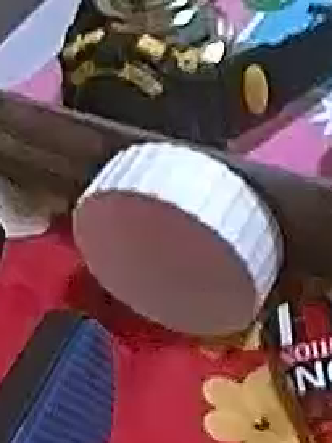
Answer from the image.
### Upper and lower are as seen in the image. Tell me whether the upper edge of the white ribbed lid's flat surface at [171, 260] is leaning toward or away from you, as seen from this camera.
toward

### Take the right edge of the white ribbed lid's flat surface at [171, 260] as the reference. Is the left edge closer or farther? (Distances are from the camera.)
farther

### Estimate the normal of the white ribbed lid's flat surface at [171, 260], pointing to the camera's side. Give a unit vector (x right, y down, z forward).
[-0.47, 0.64, -0.61]

